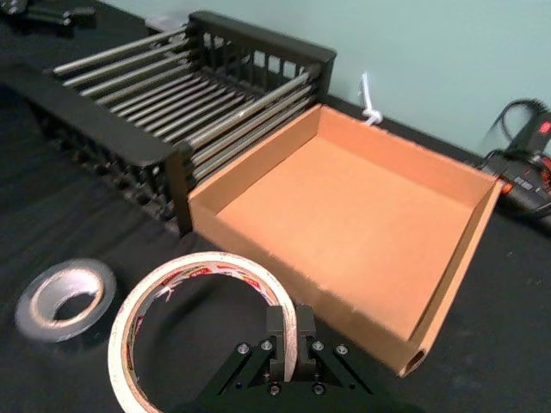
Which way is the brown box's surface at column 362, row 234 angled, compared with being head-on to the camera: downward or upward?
upward
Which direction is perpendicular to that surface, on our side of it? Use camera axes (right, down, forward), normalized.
[0.05, -0.70, -0.71]
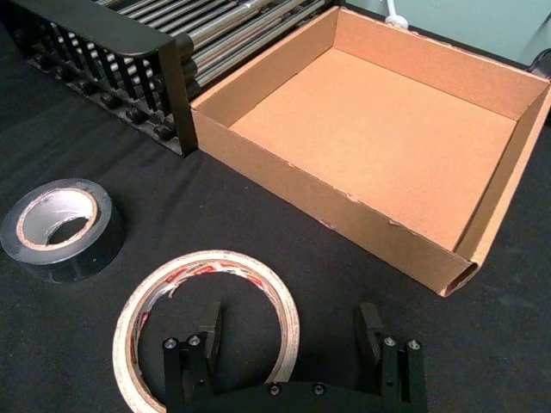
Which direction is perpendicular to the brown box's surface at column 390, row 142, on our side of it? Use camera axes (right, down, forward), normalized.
[0.01, -0.60, -0.80]
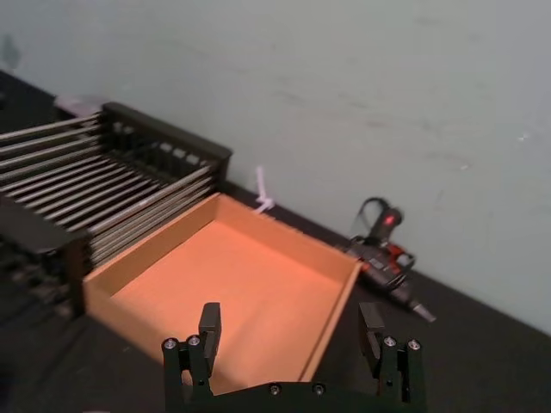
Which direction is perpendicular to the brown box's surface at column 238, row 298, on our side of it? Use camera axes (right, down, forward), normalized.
[0.22, -0.83, -0.52]
